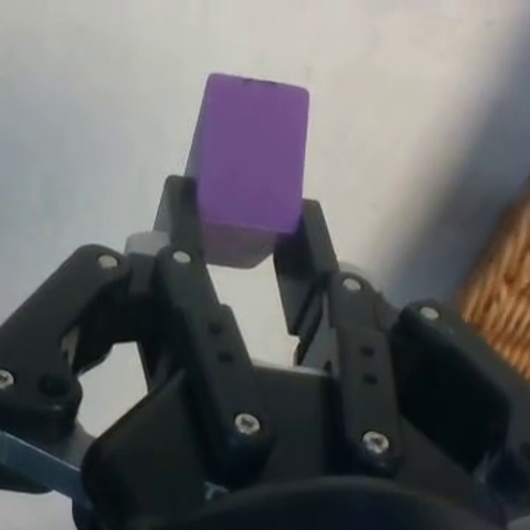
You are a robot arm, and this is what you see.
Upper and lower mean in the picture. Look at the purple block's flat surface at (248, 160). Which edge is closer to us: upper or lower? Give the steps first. Normal (right, down, forward): (0.24, -0.36, -0.90)
Result: lower
